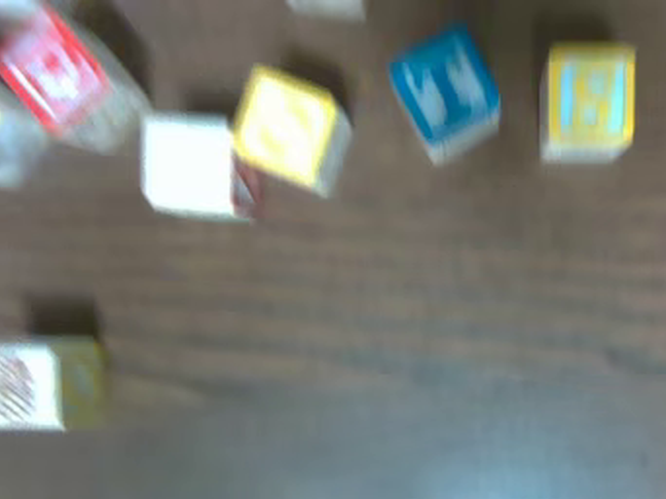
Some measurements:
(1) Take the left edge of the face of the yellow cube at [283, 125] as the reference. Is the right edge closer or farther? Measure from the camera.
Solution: Closer
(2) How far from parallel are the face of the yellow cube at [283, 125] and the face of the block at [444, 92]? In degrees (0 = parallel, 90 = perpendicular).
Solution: 2°
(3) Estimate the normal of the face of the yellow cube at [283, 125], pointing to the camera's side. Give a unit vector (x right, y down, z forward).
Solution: [-0.19, -0.03, -0.98]
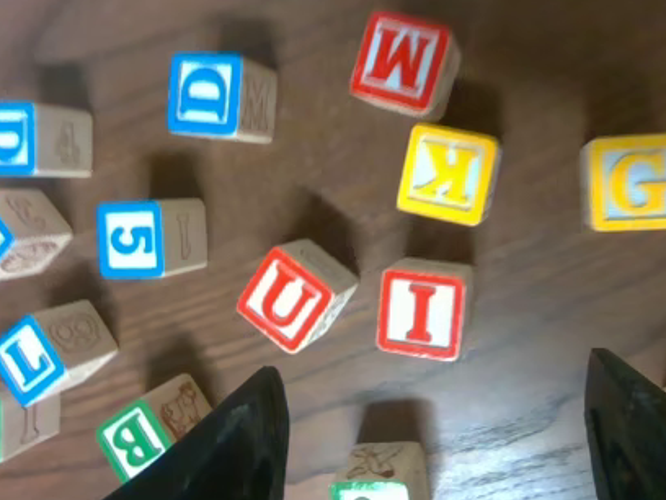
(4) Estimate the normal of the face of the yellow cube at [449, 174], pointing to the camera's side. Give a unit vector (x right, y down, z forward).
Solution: [-0.35, 0.12, -0.93]
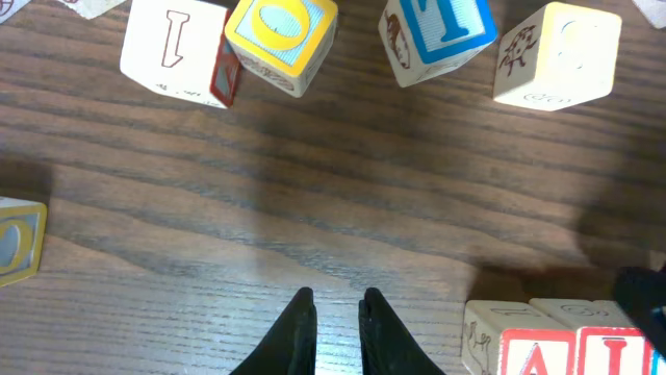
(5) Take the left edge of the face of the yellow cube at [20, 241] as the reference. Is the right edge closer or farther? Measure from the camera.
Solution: Farther
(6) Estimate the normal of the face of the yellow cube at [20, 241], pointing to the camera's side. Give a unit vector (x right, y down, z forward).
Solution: [0.98, 0.16, 0.07]
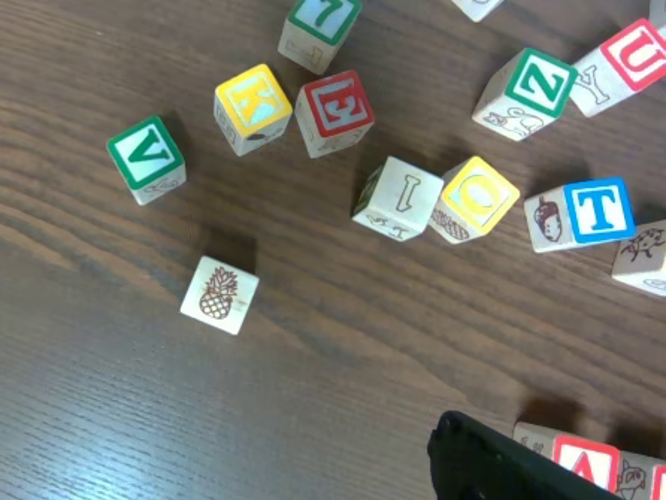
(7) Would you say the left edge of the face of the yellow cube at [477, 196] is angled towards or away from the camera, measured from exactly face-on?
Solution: Towards
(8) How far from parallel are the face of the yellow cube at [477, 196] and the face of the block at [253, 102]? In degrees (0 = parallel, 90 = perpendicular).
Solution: 1°
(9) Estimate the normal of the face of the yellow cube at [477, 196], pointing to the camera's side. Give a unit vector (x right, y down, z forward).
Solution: [0.26, -0.12, -0.96]
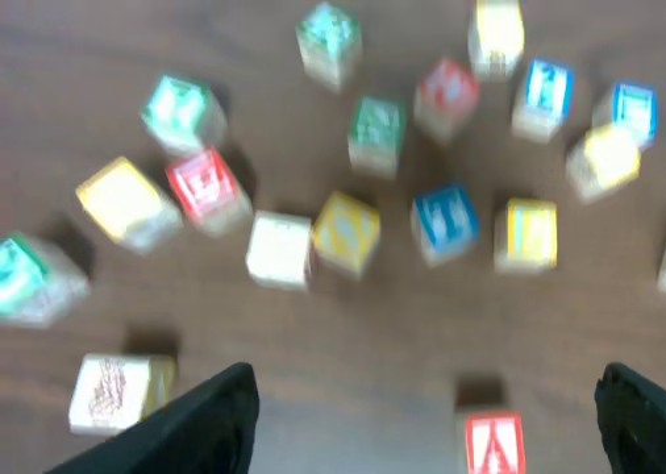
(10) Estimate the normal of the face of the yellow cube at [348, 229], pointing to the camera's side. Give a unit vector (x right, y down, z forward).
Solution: [-0.08, -0.21, -0.97]
